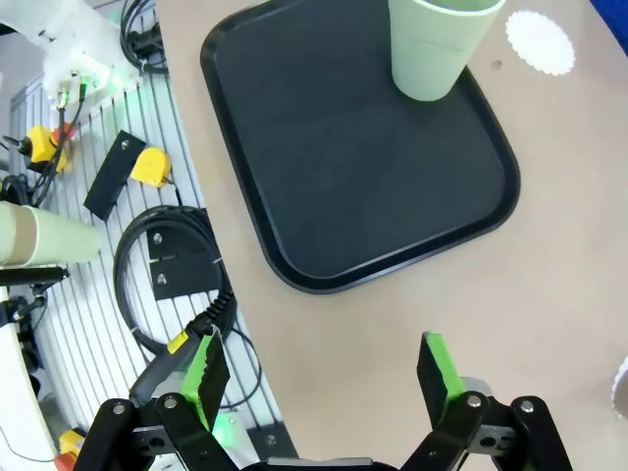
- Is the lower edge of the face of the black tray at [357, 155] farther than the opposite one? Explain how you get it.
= Normal (right, down, forward): (-0.14, -0.09, -0.99)
Result: Nope
